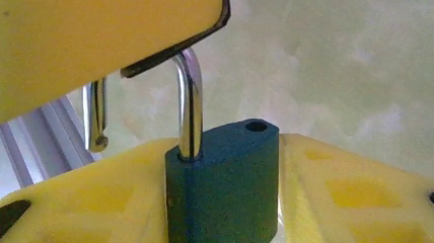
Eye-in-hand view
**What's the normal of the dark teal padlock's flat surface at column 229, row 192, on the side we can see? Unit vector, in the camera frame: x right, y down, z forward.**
[0.53, 0.29, -0.80]

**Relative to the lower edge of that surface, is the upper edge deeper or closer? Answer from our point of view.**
Closer.

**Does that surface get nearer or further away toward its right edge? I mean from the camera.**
Further away.

